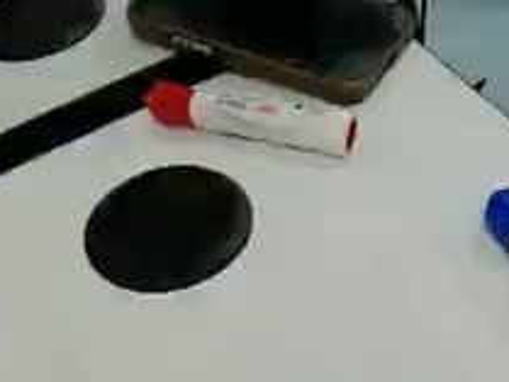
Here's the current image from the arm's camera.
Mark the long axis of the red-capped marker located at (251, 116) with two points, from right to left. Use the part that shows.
(356, 134) and (144, 98)
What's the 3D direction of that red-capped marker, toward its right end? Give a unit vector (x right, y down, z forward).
[0.92, 0.17, -0.35]
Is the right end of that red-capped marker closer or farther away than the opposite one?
Closer.
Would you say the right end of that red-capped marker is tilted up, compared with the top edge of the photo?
No.
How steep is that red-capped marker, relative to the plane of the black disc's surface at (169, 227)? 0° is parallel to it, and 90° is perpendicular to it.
0 degrees.
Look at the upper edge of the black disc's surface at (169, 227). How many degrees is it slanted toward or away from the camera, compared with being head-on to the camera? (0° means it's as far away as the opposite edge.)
Away from the camera by 52 degrees.
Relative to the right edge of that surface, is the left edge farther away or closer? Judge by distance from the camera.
Farther away.
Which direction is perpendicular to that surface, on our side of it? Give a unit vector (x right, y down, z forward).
[-0.08, -0.81, -0.58]
